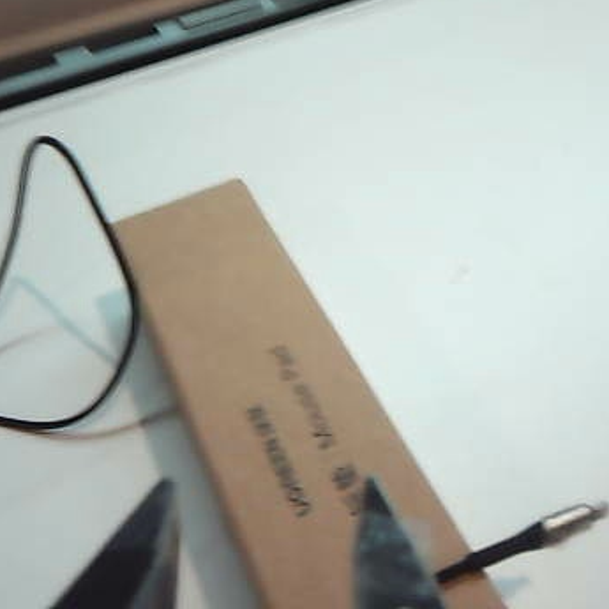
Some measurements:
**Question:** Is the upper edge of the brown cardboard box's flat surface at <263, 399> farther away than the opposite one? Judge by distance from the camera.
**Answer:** Yes.

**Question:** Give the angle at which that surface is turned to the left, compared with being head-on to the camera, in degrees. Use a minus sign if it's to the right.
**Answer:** 7

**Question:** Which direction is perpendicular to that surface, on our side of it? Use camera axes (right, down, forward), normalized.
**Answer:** (-0.06, -0.62, -0.79)

